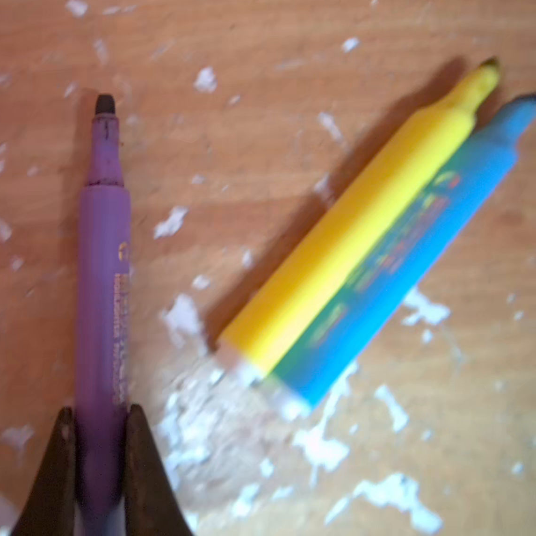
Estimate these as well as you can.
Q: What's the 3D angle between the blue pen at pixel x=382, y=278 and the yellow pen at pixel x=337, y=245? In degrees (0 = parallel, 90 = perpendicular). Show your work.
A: Ends: upper x=522, y=91; lower x=280, y=413
Axis, lower to upper (right, down, forward): (0.57, -0.76, 0.32)
Other ends: upper x=495, y=59; lower x=230, y=371
Other axis, lower to upper: (0.60, -0.73, 0.33)
Result: 2°.
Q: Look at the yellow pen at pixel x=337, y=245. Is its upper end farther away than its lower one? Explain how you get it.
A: Ends: upper x=495, y=59; lower x=230, y=371
Axis, lower to upper (right, down, forward): (0.60, -0.73, 0.33)
Result: Yes.
